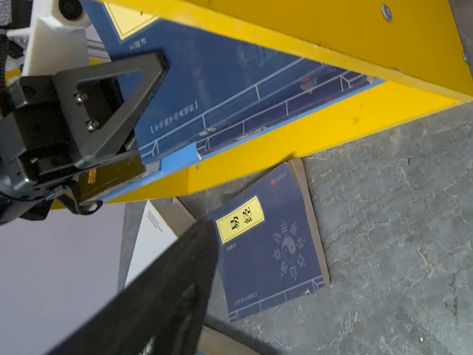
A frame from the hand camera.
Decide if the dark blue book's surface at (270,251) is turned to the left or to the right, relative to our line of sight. To the left
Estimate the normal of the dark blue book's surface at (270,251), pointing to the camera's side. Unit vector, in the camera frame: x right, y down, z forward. [-0.83, 0.07, -0.56]
